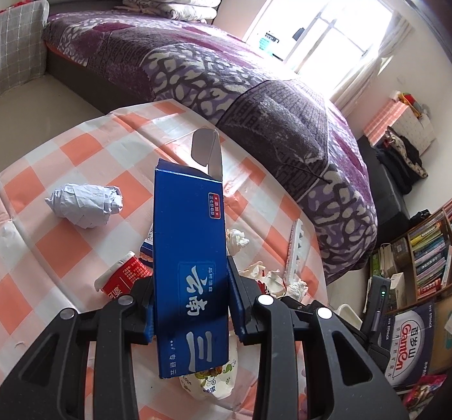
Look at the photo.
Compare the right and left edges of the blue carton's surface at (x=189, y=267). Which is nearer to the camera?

The left edge

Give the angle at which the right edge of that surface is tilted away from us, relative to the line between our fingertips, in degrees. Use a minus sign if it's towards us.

24

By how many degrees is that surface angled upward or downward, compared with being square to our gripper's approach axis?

Upward by 31°

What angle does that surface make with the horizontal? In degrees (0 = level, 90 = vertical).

12°

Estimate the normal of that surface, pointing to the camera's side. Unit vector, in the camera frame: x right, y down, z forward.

(0.54, -0.26, -0.80)

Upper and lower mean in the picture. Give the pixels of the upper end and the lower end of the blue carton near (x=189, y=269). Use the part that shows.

(x=188, y=158) and (x=192, y=377)

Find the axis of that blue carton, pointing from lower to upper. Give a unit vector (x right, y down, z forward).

(-0.06, -0.96, 0.27)

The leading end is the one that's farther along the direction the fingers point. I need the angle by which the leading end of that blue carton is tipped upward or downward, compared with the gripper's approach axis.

Upward by 60°

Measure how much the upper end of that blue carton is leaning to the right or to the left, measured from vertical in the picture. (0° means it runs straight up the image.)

To the left by 1°

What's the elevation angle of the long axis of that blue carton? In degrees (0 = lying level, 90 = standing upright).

11°

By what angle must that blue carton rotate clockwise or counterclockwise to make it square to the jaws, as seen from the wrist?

Turn it clockwise by 2°

